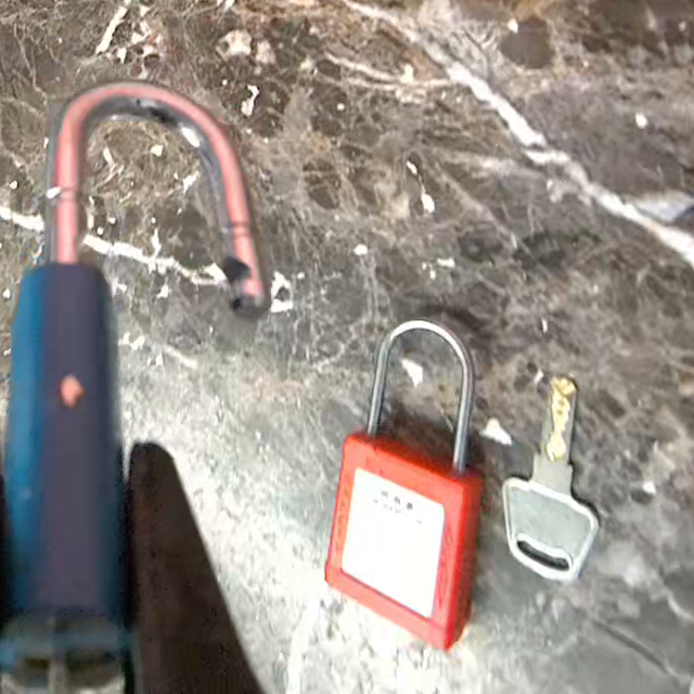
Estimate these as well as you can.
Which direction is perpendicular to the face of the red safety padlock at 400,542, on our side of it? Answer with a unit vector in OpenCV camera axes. (-0.35, 0.04, -0.94)
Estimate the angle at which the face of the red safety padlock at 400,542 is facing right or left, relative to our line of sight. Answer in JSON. {"direction": "left", "degrees": 19}
